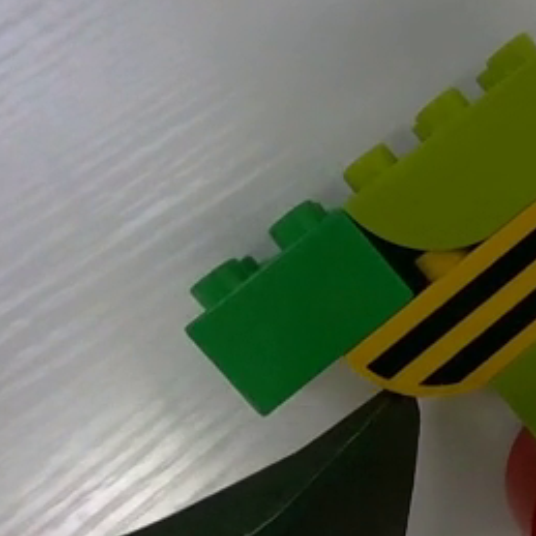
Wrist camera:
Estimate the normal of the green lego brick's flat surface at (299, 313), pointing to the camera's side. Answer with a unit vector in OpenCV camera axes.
x=-0.16, y=0.02, z=-0.99
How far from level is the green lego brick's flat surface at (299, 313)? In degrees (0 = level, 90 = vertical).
2°
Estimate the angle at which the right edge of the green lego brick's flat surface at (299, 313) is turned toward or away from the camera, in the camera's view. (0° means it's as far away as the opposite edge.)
toward by 8°
